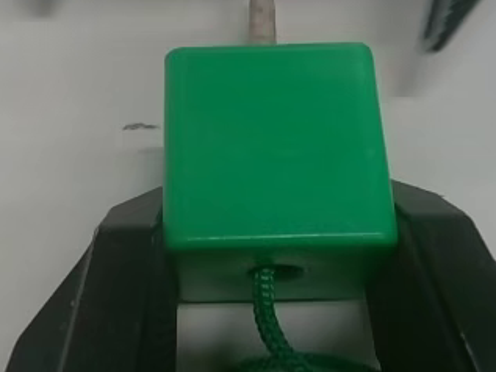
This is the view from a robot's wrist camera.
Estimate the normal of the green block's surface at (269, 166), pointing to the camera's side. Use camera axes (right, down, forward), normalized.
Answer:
x=-0.01, y=-0.39, z=-0.92
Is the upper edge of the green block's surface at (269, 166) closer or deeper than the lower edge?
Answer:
Deeper.
